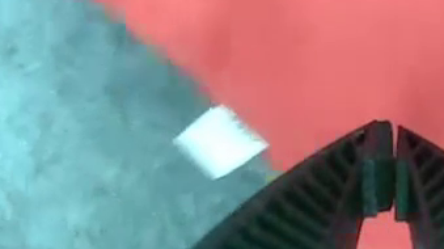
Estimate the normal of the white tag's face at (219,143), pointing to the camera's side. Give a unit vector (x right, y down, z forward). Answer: (-0.31, 0.44, -0.84)
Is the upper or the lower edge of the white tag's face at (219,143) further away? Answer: Lower
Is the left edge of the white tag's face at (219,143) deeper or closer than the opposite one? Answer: Deeper
